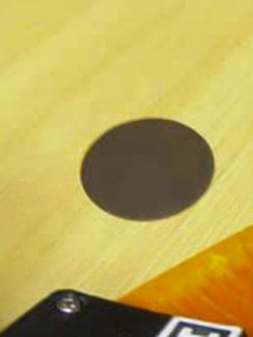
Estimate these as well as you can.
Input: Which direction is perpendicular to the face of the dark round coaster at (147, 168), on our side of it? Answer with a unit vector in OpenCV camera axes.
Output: [-0.32, -0.56, -0.76]
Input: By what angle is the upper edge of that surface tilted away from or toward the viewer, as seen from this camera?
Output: 36° away.
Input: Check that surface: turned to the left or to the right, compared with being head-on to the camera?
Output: Left.
